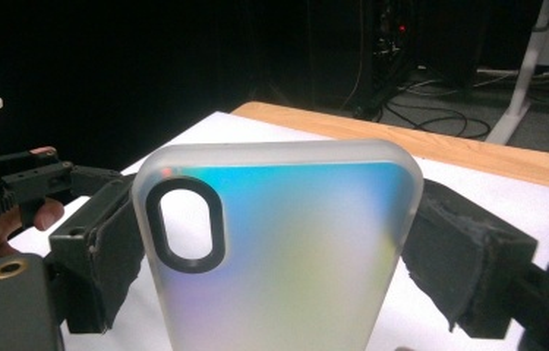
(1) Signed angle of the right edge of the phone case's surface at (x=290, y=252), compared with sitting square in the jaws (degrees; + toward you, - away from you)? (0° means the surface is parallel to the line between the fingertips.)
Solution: -1
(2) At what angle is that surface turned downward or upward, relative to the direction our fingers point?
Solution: 10 deg downward
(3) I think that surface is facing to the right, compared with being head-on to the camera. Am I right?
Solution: yep
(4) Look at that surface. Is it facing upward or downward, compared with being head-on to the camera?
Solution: downward
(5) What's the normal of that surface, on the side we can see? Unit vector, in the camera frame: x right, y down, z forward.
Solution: [0.12, 0.47, -0.88]
